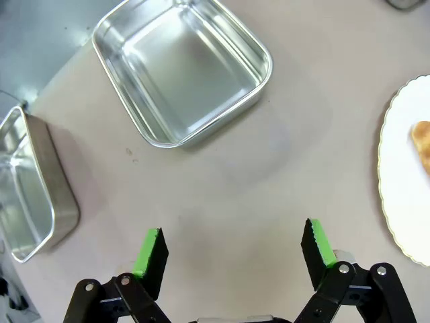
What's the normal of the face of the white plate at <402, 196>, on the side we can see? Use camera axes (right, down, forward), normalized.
(-0.08, -0.12, -0.99)

